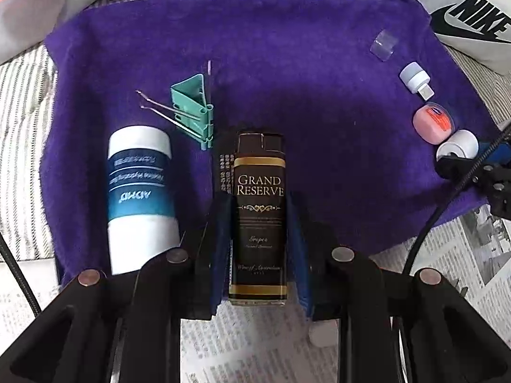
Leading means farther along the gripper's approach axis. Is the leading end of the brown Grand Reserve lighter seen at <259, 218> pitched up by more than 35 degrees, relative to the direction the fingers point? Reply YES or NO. YES
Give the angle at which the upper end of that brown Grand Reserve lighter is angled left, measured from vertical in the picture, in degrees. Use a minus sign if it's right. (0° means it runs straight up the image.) 1
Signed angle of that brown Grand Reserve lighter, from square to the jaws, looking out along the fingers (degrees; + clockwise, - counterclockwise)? -1
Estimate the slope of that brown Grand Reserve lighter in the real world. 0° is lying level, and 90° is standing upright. 2 degrees
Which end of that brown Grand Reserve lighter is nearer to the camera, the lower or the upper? lower
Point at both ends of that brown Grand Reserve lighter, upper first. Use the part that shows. <258, 131> and <260, 304>
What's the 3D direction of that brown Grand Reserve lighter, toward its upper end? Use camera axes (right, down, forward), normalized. (-0.01, -0.96, 0.27)
